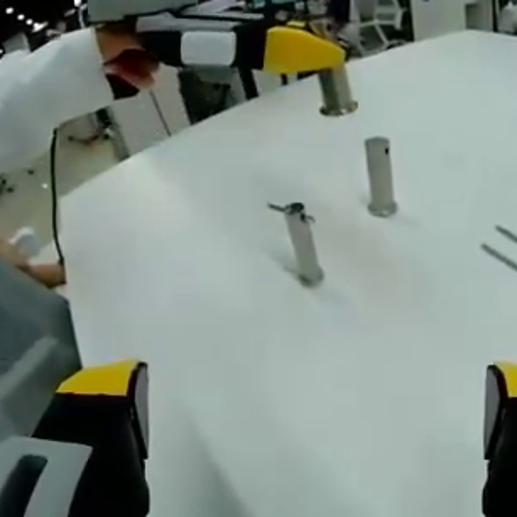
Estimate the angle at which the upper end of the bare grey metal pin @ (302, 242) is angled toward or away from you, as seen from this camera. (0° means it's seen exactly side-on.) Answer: 41 degrees toward
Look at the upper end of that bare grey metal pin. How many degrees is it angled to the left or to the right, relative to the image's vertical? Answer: 14 degrees left
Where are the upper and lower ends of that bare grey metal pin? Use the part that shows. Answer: (292, 199) and (313, 285)
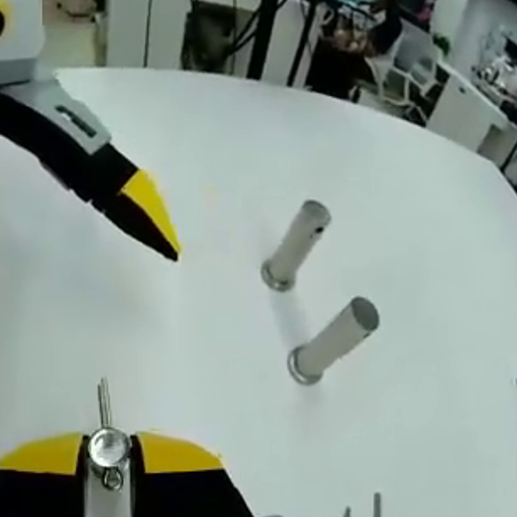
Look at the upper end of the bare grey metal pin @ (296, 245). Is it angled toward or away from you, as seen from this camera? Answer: toward
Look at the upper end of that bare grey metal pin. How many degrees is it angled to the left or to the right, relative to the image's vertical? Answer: 31 degrees right
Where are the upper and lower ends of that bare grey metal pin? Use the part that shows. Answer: (321, 203) and (270, 287)
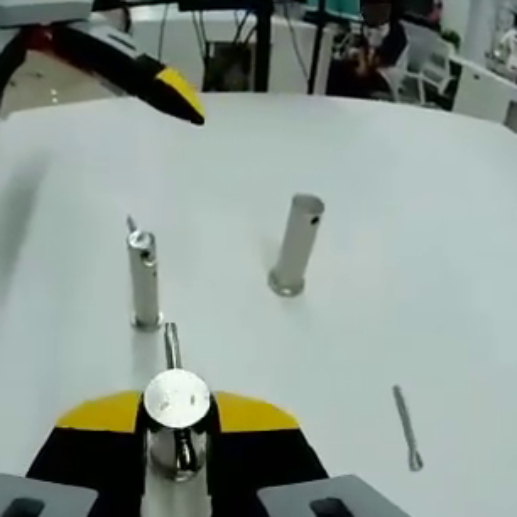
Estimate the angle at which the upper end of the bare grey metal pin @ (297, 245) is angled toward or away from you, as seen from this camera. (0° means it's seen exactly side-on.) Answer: 38 degrees toward
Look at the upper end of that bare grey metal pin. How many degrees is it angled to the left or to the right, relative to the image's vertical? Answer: 16 degrees right
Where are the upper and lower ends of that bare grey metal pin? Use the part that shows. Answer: (310, 194) and (281, 296)
